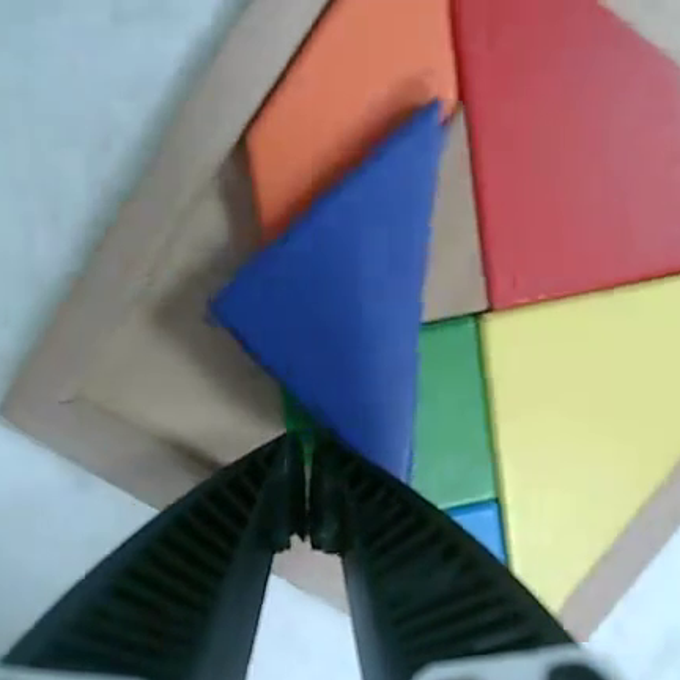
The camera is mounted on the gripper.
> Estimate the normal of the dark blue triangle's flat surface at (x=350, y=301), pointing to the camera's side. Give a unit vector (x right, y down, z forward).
[0.01, 0.15, -0.99]
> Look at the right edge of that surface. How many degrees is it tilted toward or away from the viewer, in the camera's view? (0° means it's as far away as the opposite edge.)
away by 1°
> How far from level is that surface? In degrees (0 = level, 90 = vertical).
1°
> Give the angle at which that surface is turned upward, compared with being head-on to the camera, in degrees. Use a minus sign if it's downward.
-5
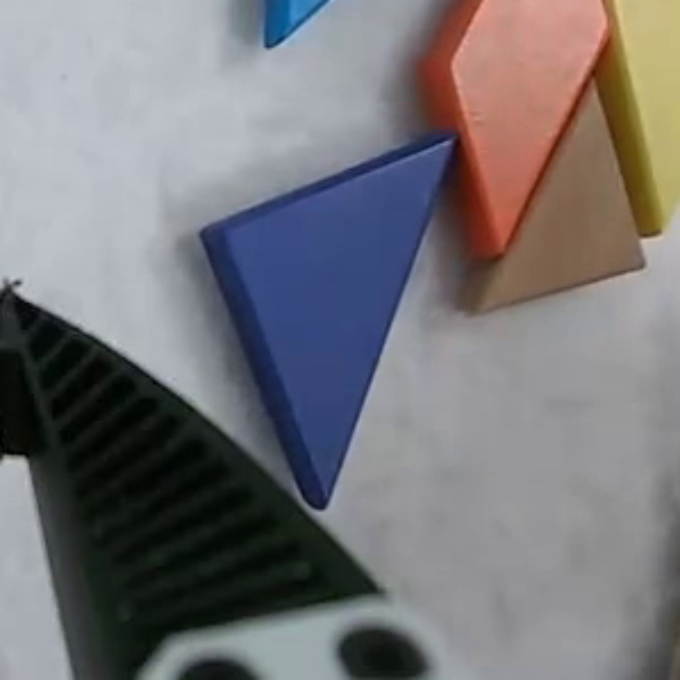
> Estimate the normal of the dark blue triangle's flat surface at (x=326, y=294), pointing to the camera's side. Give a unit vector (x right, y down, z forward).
[0.46, 0.05, -0.89]
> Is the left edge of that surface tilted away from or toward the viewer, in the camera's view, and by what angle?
toward by 27°
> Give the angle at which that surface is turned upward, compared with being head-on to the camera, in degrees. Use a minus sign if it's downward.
-1
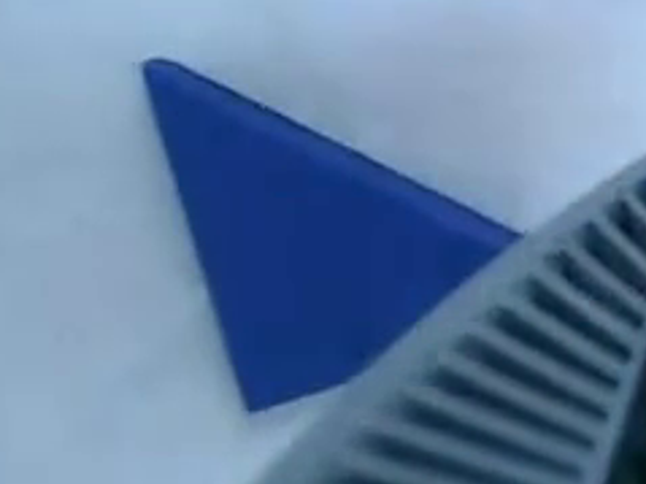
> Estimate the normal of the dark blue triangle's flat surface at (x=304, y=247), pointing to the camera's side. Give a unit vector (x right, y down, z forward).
[-0.32, 0.18, -0.93]
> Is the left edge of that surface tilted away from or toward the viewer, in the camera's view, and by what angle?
away by 19°
